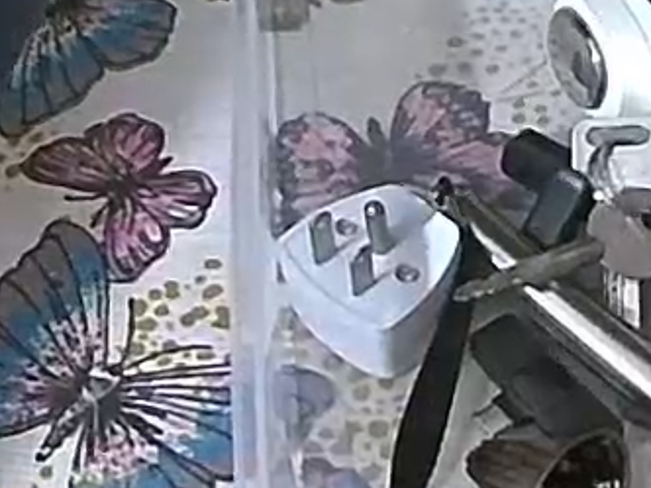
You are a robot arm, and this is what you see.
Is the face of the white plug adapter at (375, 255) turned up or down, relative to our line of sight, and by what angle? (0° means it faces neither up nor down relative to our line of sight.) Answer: 30 degrees up
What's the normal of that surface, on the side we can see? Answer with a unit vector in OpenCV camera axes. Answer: x=-0.01, y=-0.50, z=-0.86
